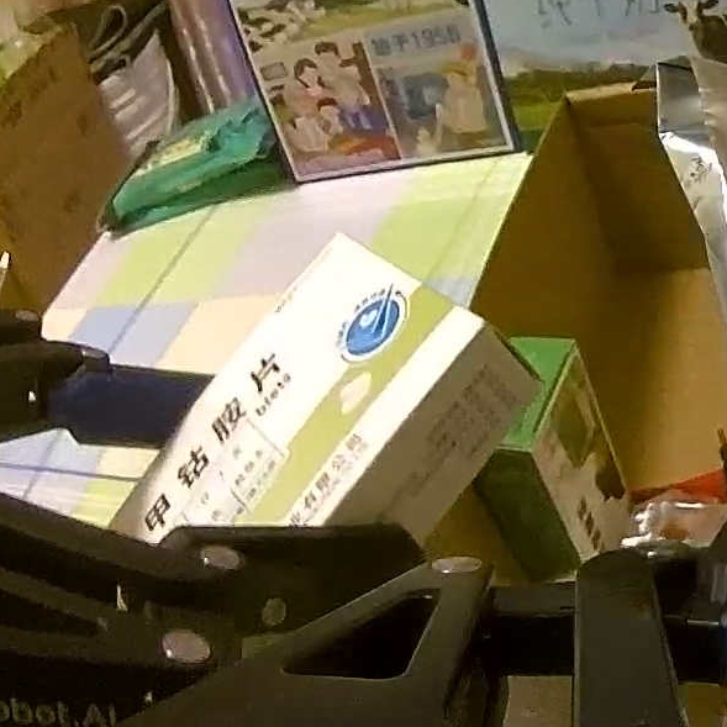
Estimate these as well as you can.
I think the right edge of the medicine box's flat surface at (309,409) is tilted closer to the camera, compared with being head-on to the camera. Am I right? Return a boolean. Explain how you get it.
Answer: Normal (right, down, forward): (-0.61, -0.55, -0.56)
Result: True
